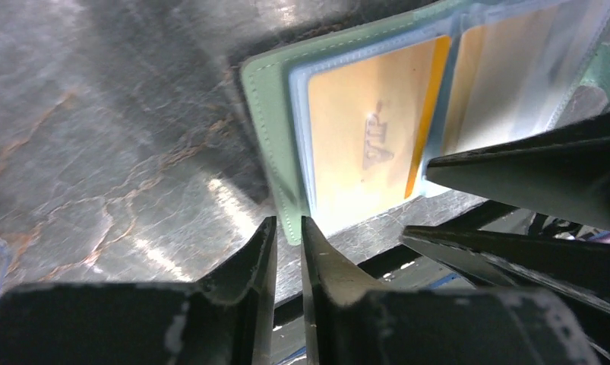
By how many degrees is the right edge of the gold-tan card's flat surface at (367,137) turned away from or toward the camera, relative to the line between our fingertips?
17 degrees away from the camera
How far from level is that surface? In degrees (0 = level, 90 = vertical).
1 degree
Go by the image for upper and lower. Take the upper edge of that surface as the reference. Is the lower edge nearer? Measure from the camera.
no
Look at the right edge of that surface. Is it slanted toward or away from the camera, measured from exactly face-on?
away from the camera
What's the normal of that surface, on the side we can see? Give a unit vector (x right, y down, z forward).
(0.32, 0.65, -0.69)
